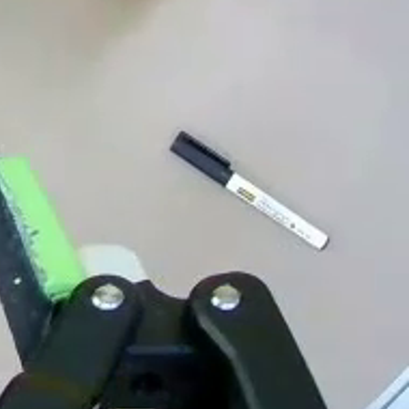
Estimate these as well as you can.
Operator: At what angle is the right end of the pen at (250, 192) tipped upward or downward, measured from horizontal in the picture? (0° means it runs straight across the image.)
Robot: down by 35 degrees
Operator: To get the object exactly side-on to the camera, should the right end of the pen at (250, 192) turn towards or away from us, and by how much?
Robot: turn it towards us by 4 degrees
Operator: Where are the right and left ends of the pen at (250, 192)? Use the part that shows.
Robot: (324, 246) and (174, 139)
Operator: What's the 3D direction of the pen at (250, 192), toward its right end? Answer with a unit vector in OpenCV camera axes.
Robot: [0.82, 0.57, 0.03]
